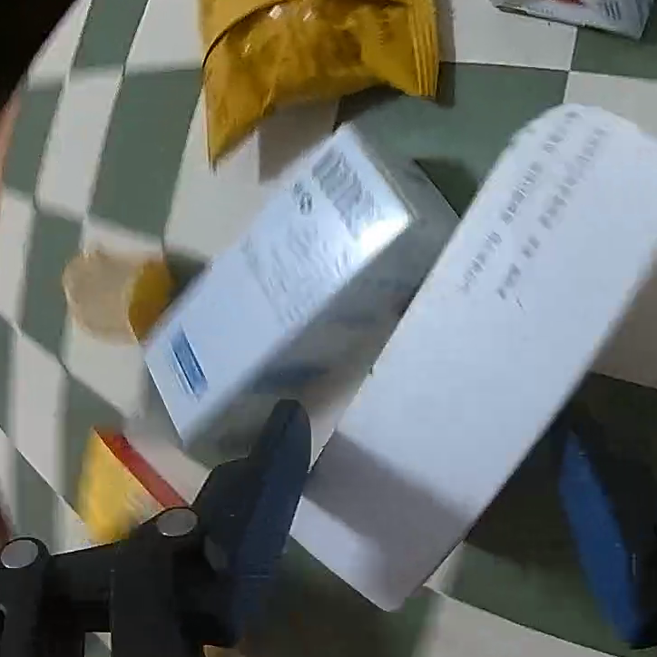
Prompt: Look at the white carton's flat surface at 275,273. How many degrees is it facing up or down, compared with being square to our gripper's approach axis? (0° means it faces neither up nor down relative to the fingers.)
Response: 19° up

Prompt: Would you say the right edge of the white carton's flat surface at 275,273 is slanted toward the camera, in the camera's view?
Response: yes

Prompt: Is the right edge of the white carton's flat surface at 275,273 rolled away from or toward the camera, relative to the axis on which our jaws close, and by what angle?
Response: 25° toward the camera

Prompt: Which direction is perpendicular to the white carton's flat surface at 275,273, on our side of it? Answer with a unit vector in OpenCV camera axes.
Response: [-0.58, 0.02, -0.81]

